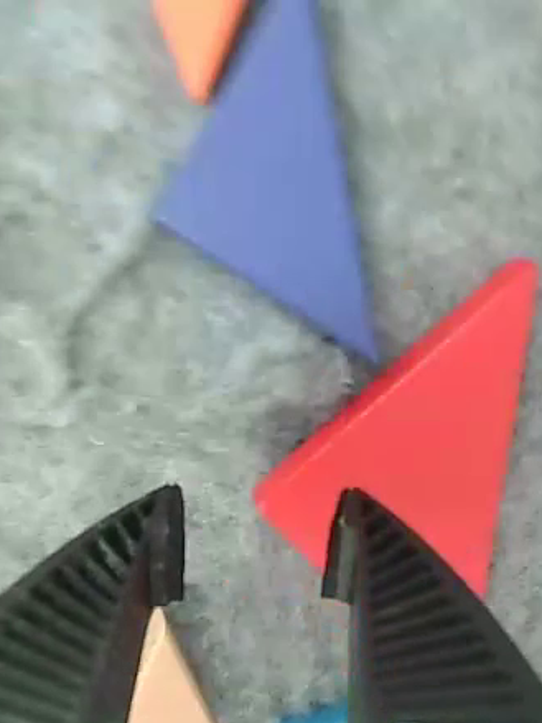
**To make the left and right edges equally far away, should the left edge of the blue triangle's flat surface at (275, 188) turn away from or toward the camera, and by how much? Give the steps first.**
Normal (right, down, forward): (0.03, 0.23, -0.97)
Result: Turn it 2 degrees away from the camera

